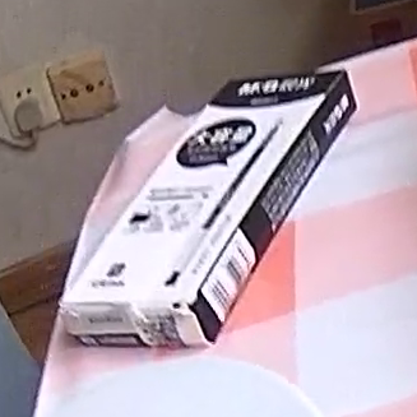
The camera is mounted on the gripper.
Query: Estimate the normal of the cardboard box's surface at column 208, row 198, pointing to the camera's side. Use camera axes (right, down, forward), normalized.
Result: (-0.35, -0.79, -0.50)
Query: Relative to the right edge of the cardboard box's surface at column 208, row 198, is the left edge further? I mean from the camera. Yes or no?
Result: yes
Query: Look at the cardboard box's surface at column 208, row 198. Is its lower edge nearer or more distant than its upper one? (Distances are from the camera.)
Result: nearer
